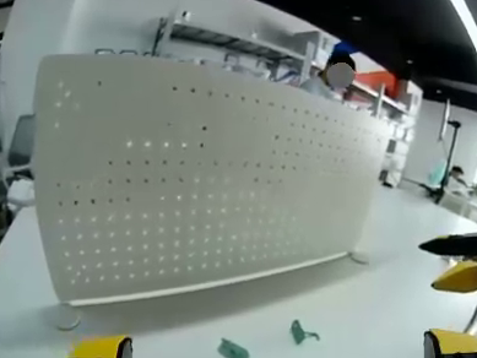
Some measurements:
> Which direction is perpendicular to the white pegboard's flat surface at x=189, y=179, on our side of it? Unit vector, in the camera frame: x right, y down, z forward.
(0.45, 0.29, -0.84)
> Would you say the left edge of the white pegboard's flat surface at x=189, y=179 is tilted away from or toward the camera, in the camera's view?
toward
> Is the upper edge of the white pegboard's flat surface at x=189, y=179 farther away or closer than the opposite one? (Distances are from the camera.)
closer
